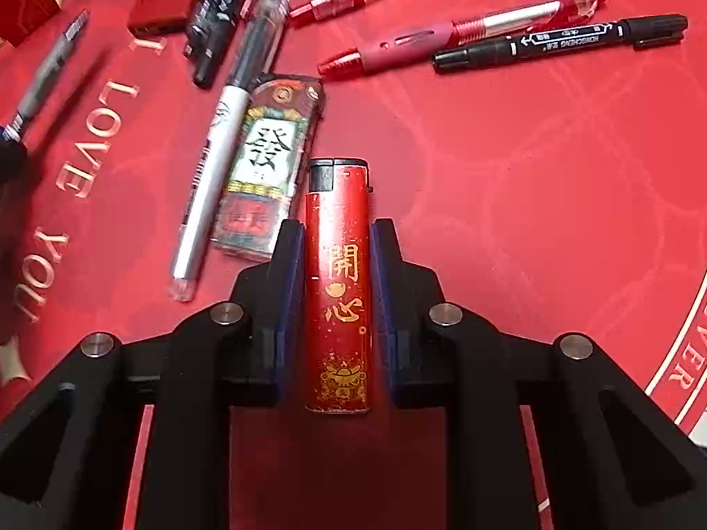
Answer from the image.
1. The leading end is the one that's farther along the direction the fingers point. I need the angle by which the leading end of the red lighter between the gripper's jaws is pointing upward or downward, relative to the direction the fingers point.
51° upward
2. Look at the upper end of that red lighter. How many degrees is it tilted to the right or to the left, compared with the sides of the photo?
1° to the left
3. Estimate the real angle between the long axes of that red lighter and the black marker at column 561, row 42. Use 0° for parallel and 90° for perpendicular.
82°
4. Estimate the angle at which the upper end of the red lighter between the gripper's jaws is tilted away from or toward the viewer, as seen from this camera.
2° away from the viewer
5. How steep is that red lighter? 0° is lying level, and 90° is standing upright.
4°
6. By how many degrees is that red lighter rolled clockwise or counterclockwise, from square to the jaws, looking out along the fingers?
2° counterclockwise
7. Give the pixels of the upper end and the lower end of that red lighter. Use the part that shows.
column 335, row 158 and column 340, row 413
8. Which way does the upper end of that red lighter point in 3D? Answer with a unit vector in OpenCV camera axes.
(-0.03, -1.00, 0.09)
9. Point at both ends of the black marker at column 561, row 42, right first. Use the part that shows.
column 688, row 25 and column 433, row 62
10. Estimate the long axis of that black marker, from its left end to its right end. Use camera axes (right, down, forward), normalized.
(0.98, -0.17, -0.04)
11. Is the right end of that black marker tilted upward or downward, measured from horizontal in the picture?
Upward
